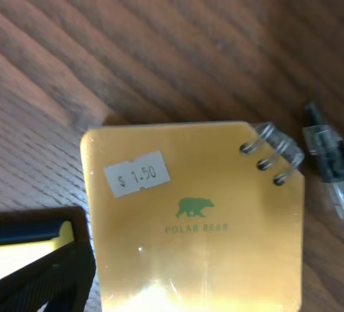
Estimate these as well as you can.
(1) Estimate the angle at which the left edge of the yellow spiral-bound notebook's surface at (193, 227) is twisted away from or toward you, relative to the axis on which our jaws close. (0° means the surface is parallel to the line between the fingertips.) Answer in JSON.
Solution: {"direction": "toward", "degrees": 3}
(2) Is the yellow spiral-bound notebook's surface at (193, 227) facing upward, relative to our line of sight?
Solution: no
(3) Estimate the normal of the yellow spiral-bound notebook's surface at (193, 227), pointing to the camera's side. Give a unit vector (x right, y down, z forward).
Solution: x=-0.12, y=0.19, z=-0.97
